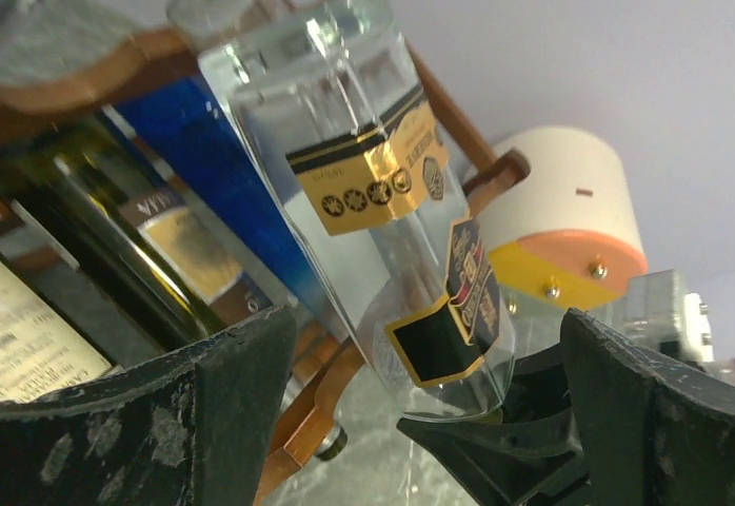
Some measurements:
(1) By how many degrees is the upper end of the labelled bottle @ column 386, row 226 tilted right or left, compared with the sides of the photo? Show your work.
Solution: Ends: upper column 287, row 14; lower column 476, row 418
Result: Left by 25°
